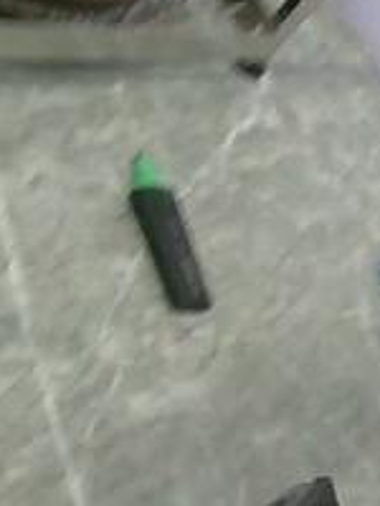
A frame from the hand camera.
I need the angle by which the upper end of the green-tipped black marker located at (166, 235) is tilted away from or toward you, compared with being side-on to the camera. Away by 26°.
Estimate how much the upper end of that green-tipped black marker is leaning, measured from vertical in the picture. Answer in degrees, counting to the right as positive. -21
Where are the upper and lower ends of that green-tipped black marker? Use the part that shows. (135, 154) and (196, 313)
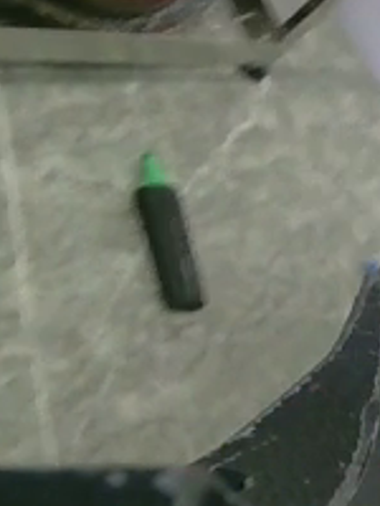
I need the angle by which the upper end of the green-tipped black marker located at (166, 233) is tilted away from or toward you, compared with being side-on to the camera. Away by 23°.
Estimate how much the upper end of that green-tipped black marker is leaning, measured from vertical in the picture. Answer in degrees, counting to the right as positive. -15
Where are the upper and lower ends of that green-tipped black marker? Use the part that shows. (145, 153) and (187, 312)
